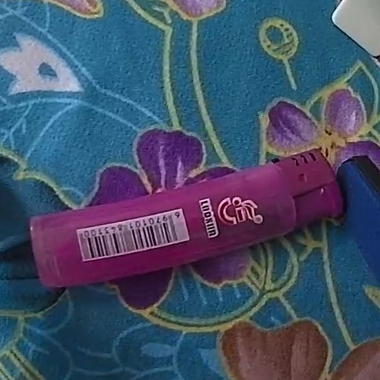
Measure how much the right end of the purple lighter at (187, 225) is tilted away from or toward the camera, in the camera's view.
Away from the camera by 7°.
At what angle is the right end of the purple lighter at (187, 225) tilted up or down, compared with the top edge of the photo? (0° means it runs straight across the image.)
Up by 16°.
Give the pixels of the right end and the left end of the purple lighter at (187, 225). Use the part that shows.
(336, 172) and (33, 260)
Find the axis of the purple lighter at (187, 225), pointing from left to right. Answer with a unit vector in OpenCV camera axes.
(0.95, -0.28, 0.14)
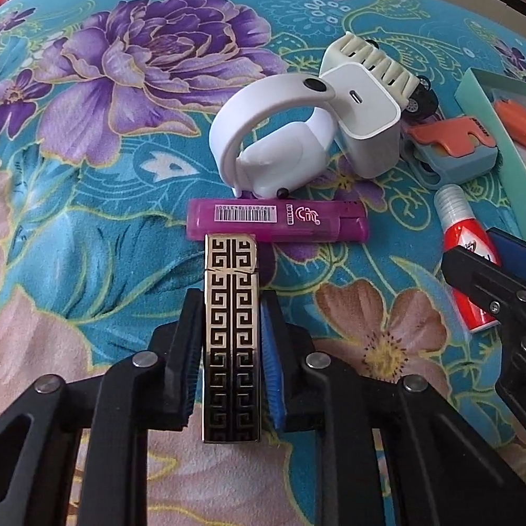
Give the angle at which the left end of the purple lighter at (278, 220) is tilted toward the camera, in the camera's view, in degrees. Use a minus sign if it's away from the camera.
9
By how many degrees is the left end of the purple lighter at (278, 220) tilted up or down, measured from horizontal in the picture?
Up by 3°.
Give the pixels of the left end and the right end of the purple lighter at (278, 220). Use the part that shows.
(186, 215) and (368, 224)
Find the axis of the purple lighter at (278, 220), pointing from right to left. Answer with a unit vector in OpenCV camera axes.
(-0.99, -0.04, -0.10)
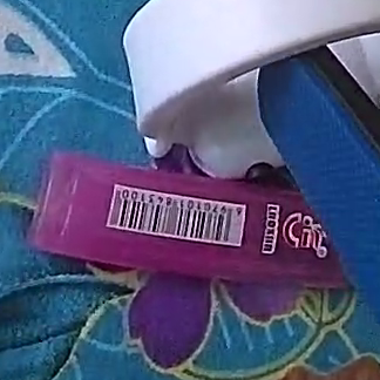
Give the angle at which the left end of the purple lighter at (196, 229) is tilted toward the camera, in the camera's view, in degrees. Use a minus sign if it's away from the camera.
21
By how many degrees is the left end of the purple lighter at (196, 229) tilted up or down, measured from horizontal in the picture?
Up by 10°.
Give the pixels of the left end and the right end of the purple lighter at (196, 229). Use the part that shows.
(39, 195) and (353, 250)
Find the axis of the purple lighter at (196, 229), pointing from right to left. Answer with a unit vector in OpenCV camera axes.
(-0.92, -0.21, -0.32)
